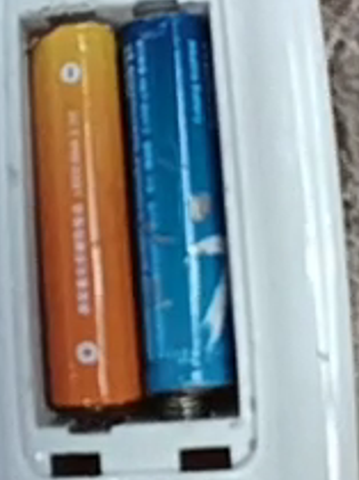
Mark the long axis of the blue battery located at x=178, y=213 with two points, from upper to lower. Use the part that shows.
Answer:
x=164, y=13 and x=192, y=412
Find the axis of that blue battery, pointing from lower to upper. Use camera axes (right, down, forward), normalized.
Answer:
x=-0.07, y=-0.99, z=0.10
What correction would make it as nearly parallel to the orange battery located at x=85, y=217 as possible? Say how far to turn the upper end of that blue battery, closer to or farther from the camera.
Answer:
0 degrees.
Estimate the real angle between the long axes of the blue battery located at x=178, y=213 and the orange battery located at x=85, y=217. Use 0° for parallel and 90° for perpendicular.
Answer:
1 degree.
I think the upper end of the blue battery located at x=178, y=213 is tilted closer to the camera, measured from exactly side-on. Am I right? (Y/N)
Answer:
N
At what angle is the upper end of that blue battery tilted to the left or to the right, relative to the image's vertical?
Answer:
4 degrees left.
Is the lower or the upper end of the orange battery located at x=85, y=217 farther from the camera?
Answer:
Upper.
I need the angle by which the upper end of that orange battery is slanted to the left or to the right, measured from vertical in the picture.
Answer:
4 degrees left.
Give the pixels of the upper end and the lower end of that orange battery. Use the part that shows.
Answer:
x=72, y=23 and x=99, y=410
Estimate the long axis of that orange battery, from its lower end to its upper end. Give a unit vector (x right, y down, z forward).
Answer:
x=-0.09, y=-0.99, z=0.11
